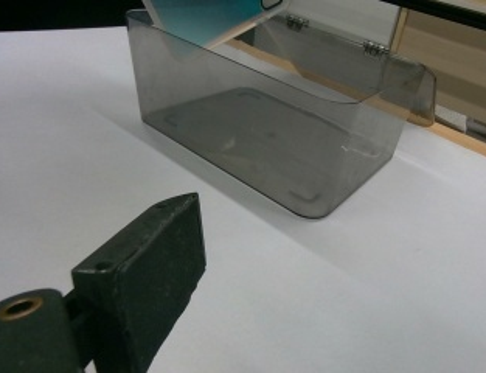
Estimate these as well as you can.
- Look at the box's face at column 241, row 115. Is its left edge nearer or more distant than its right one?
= more distant
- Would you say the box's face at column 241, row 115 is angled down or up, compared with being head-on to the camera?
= down
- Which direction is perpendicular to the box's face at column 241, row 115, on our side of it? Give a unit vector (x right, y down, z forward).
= (-0.69, 0.45, -0.57)
